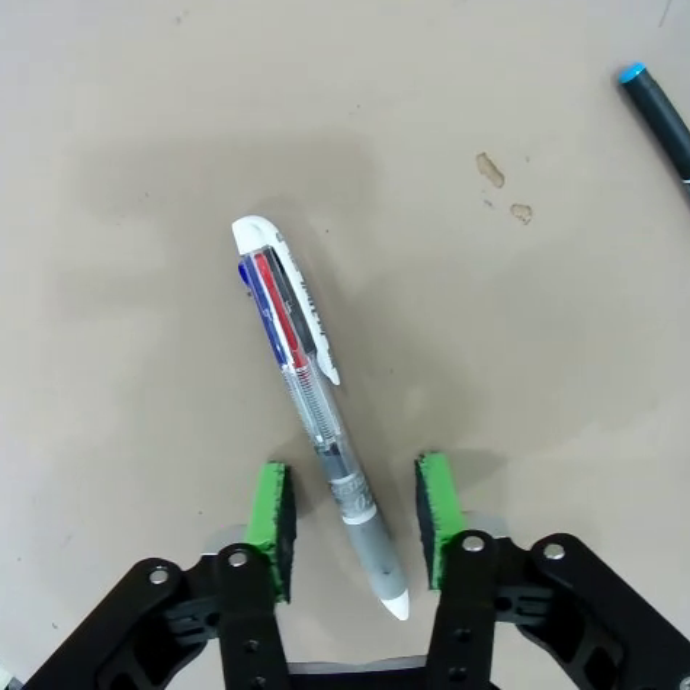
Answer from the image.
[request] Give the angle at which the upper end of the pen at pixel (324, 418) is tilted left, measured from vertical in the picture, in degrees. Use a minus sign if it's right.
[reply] 20
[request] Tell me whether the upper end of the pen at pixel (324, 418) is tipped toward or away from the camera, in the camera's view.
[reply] Toward
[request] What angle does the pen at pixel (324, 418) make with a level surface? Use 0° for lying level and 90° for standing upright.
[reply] 1°
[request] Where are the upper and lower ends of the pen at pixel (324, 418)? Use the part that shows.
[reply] (250, 215) and (401, 620)
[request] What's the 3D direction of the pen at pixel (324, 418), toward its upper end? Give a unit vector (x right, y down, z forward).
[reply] [-0.31, -0.91, -0.28]
